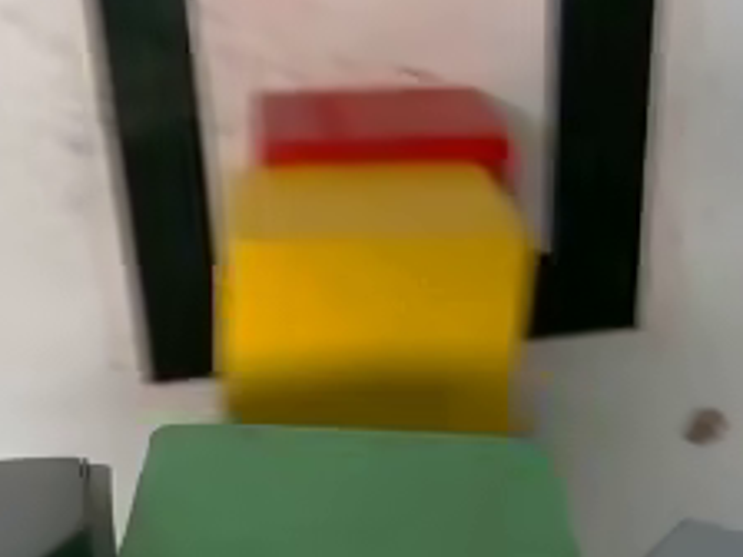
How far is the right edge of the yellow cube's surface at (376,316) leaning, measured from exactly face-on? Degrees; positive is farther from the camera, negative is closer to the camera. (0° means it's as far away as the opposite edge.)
7
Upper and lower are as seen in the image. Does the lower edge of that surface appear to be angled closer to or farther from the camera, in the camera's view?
Farther from the camera.
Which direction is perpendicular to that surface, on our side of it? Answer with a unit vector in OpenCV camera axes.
x=0.11, y=0.29, z=-0.95
